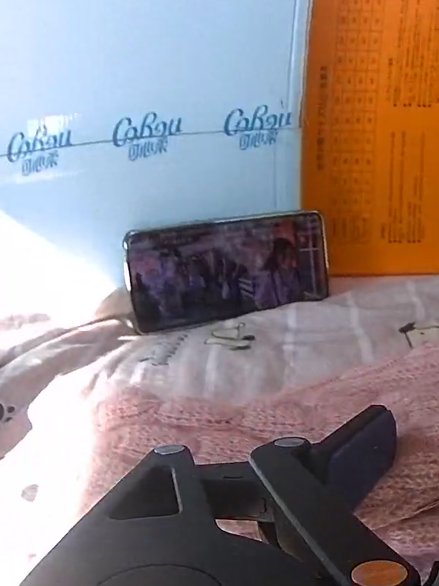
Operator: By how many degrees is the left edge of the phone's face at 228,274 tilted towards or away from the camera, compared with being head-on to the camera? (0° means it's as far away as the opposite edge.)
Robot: 10 degrees towards
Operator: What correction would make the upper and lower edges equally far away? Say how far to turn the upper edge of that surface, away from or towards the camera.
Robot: turn it 1 degree away from the camera
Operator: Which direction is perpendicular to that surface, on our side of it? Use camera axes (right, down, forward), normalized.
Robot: (0.15, 0.05, -0.99)
